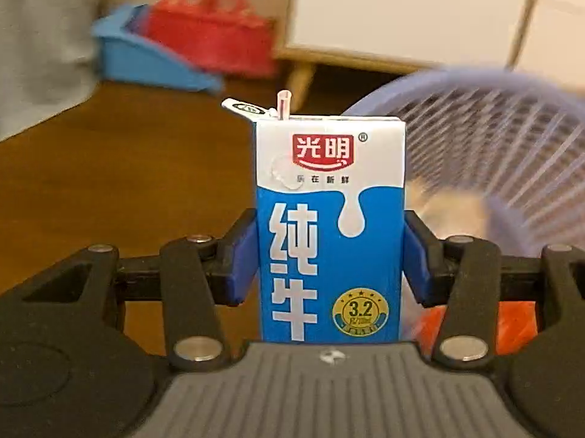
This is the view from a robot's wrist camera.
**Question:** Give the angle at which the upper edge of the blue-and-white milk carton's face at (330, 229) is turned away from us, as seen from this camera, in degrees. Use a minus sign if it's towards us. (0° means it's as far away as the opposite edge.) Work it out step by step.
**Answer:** Normal (right, down, forward): x=-0.12, y=0.20, z=-0.97
Result: -13

